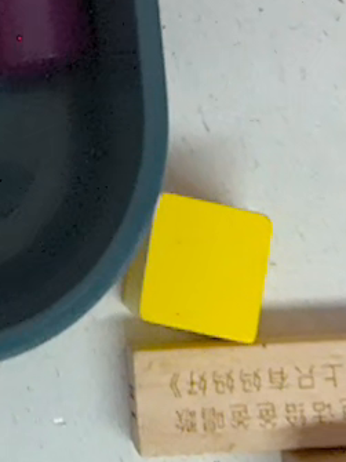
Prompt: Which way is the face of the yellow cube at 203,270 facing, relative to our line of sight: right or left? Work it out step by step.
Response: Normal (right, down, forward): x=0.14, y=0.01, z=-0.99
Result: Right

